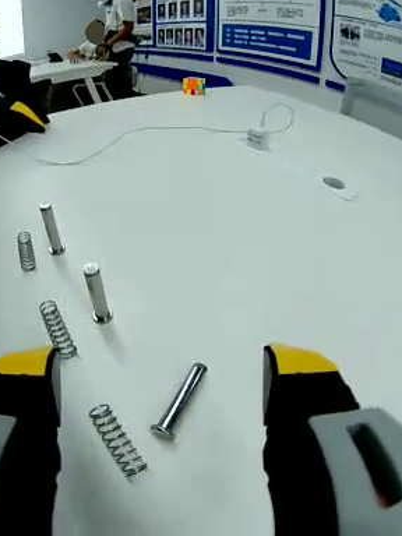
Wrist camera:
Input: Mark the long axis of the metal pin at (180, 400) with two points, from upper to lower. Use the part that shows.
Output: (201, 363) and (158, 436)
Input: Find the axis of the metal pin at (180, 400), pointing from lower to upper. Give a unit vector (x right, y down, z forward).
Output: x=0.38, y=-0.59, z=0.71
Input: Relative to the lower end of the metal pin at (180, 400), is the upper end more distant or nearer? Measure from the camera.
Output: more distant
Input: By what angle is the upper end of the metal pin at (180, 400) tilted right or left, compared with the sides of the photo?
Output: 30 degrees right
